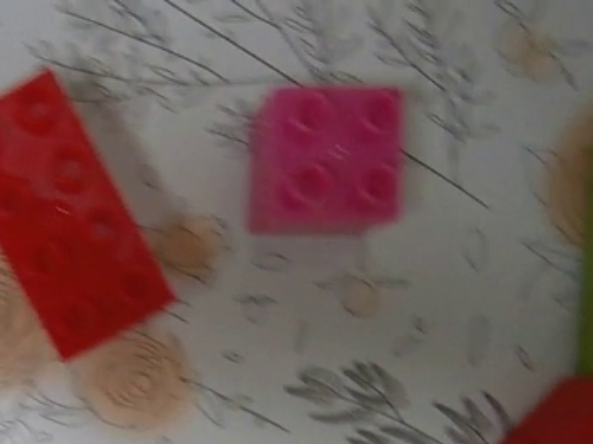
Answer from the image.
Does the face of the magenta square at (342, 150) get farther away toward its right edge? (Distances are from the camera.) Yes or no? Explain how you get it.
Normal (right, down, forward): (0.27, -0.17, -0.95)
Result: yes
